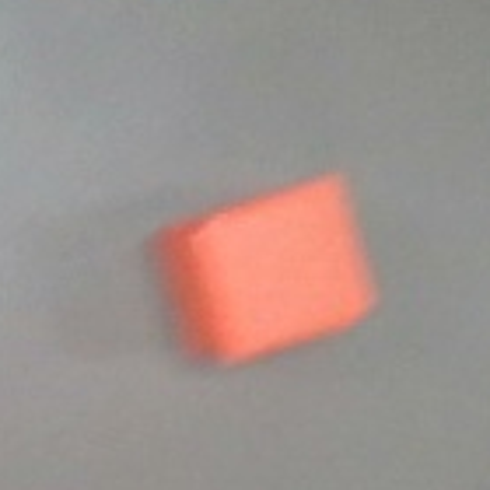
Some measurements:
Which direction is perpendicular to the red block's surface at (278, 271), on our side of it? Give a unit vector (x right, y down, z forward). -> [0.36, 0.00, -0.93]
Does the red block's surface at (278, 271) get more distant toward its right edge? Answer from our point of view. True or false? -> true
